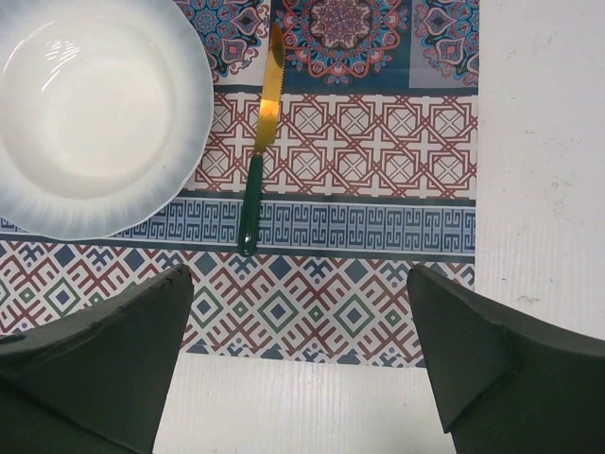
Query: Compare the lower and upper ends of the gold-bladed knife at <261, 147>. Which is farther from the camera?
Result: the upper end
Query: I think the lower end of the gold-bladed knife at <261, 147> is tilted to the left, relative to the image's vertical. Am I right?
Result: yes
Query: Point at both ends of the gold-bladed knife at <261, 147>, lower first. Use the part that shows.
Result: <243, 256> and <282, 25>
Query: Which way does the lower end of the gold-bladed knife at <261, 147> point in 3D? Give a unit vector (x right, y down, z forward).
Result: x=-0.15, y=0.98, z=-0.08
